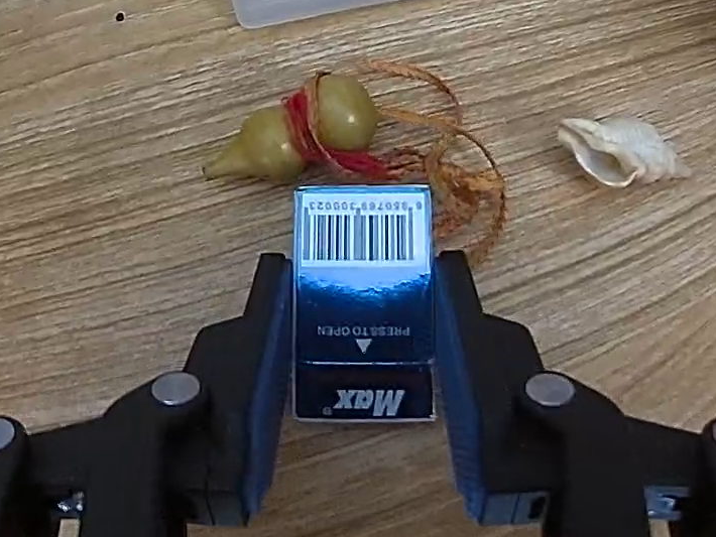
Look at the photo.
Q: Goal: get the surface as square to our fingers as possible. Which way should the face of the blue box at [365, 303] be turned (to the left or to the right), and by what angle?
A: turn it right by 1 deg
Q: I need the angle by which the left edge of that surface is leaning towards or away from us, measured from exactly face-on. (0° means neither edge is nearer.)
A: 0 deg
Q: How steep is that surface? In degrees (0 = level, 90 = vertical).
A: 19 deg
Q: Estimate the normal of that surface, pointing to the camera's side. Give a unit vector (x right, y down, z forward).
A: x=-0.02, y=-0.03, z=-1.00
